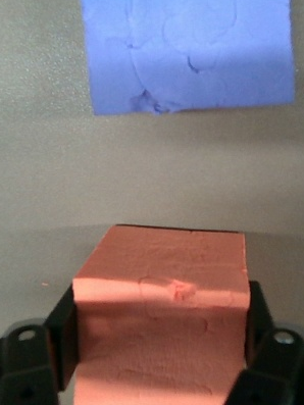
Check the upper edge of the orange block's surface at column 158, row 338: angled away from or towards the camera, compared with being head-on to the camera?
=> towards the camera
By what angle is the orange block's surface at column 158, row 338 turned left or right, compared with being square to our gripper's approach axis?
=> 3° left
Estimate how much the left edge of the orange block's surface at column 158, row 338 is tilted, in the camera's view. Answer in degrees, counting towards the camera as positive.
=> -9
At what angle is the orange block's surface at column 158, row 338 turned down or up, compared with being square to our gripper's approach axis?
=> 3° down
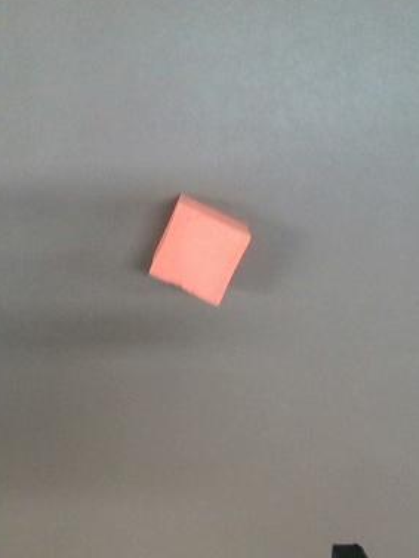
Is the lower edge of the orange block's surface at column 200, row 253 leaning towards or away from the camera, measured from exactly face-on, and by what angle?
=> 6° away from the camera
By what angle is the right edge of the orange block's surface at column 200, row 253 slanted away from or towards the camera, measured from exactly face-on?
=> 7° towards the camera
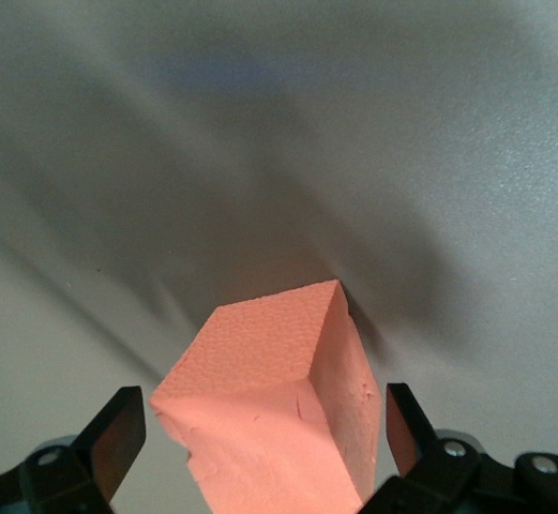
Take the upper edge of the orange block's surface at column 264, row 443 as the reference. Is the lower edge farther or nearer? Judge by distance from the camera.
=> farther
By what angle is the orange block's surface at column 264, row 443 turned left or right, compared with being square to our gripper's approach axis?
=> 13° left
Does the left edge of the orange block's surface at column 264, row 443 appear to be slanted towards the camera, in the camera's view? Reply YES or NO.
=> NO
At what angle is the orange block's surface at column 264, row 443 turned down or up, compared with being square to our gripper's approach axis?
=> 15° down
